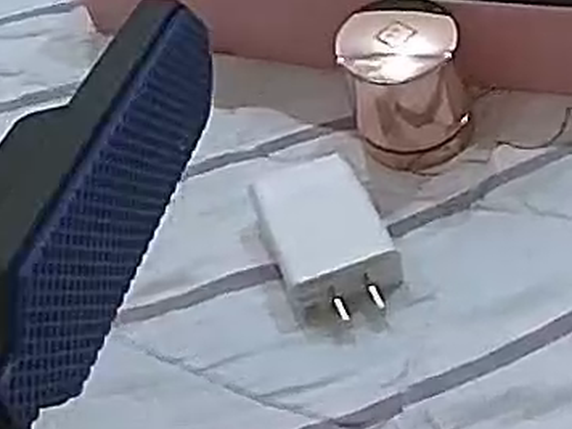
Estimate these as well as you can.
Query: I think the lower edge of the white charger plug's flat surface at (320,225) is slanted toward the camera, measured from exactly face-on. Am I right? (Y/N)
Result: Y
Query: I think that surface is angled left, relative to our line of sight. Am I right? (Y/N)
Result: Y
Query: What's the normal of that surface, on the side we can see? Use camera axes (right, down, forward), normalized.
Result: (-0.18, -0.59, -0.79)
